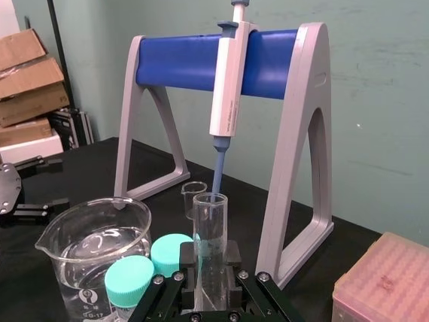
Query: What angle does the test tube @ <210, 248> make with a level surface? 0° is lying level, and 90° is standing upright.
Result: 74 deg
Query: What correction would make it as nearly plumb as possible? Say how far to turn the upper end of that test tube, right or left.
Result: turn it left by 2 deg
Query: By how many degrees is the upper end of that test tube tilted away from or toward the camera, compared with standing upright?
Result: away by 16 deg
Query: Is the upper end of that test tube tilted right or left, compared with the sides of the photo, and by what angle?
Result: left by 1 deg
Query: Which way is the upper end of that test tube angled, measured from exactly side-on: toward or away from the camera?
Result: toward
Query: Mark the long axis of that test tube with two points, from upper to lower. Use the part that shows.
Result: <210, 192> and <211, 310>
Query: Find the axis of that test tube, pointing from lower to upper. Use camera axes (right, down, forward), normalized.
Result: [-0.01, -0.99, -0.11]
